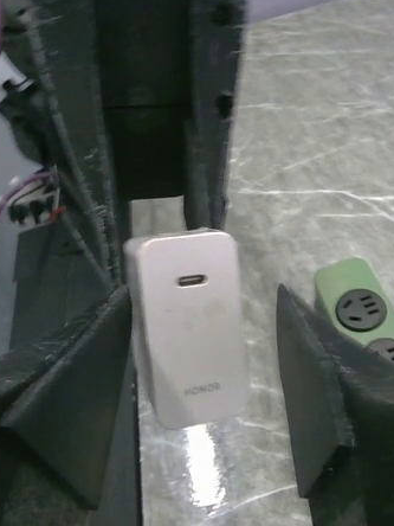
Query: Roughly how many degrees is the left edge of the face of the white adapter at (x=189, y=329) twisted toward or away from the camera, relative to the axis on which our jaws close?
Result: Toward by 15 degrees.
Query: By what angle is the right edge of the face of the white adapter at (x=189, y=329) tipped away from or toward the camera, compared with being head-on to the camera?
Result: Away by 11 degrees.
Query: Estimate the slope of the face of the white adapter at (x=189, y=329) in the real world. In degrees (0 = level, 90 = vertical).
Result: 45 degrees.
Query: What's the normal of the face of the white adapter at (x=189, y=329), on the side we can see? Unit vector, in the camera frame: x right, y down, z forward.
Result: [0.20, 0.07, -0.98]
